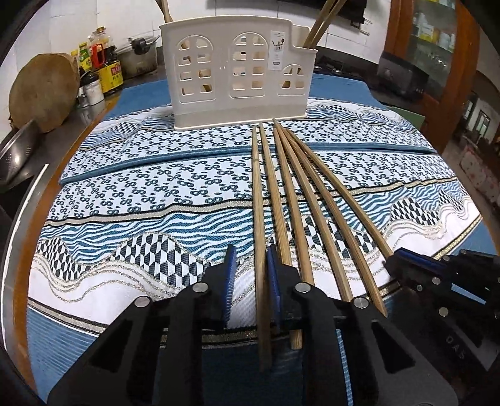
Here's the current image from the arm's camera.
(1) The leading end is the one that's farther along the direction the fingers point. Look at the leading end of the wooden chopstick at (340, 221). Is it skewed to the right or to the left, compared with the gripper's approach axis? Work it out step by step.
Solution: Ends: upper (283, 129); lower (383, 318)
Axis, lower to upper (right, down, forward): (-0.24, -0.77, 0.59)
Fingers: (0.00, -0.27, 0.96)
Result: left
